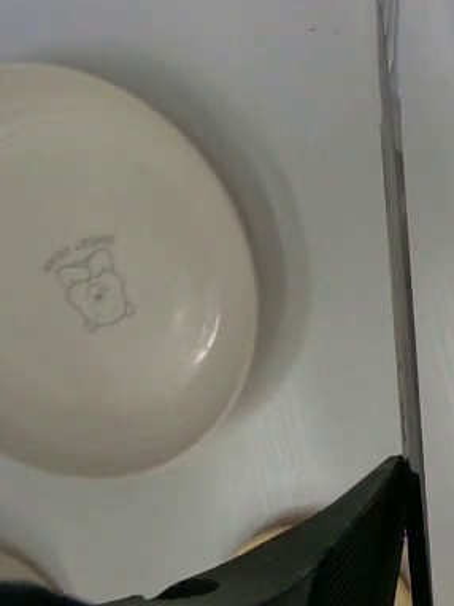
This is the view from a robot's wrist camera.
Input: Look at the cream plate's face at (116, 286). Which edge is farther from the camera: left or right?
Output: Left
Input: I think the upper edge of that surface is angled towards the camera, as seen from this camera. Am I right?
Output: Yes
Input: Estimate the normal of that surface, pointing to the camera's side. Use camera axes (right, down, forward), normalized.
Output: x=-0.49, y=0.13, z=-0.86
